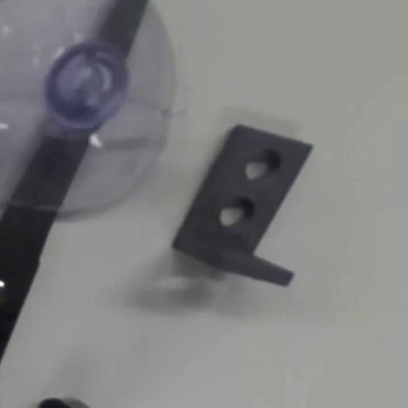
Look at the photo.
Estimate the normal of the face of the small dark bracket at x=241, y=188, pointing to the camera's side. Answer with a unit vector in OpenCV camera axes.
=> x=0.41, y=0.13, z=-0.90
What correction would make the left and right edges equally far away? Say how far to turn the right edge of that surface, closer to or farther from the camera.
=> Turn it 27° closer to the camera.
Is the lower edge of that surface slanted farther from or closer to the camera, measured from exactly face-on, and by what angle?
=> 7° farther.
